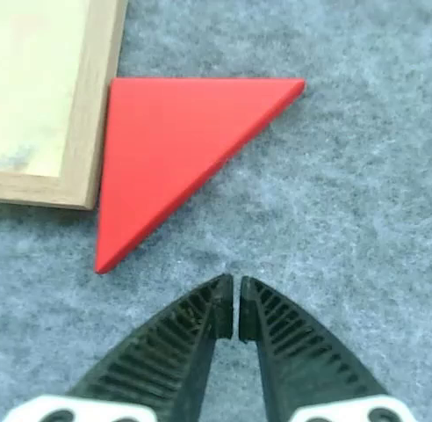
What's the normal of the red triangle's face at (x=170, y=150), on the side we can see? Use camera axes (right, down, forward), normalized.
x=-0.12, y=-0.17, z=-0.98

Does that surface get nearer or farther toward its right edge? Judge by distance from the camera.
nearer

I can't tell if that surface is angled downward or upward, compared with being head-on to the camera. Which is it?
up

